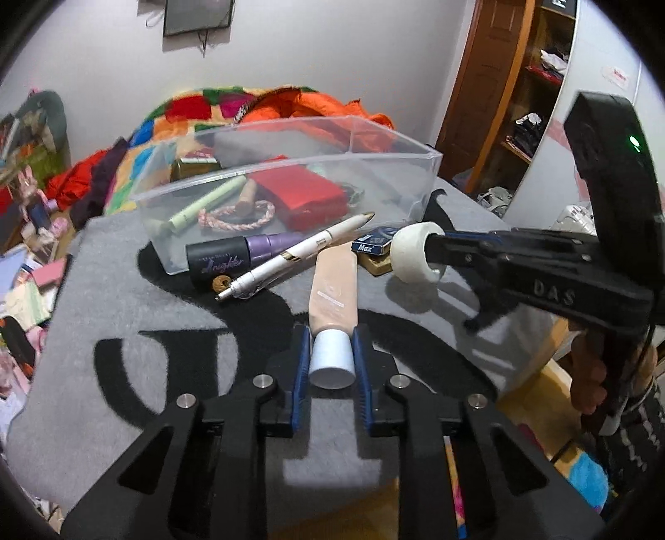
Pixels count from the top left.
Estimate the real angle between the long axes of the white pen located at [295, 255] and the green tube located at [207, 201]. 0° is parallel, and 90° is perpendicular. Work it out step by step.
Ends: left [218, 301]; right [373, 211]
Axis, right to left (right, down, forward): x=-0.73, y=0.49, z=-0.47
Other ends: right [245, 177]; left [169, 227]
Other axis, left to right: x=0.87, y=-0.49, z=0.05
Result: 26 degrees

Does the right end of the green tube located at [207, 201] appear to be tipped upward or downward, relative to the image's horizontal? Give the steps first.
Ends: right [245, 177]; left [169, 227]
Result: up

